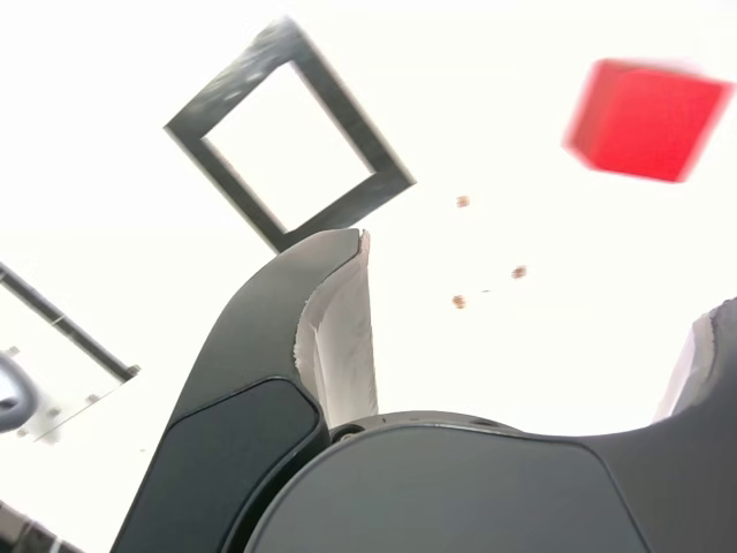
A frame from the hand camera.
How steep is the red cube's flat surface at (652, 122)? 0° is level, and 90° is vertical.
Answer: 2°
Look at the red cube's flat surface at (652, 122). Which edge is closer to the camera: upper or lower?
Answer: upper
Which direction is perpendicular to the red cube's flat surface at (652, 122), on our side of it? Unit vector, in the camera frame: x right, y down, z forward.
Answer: (-0.15, 0.47, -0.87)
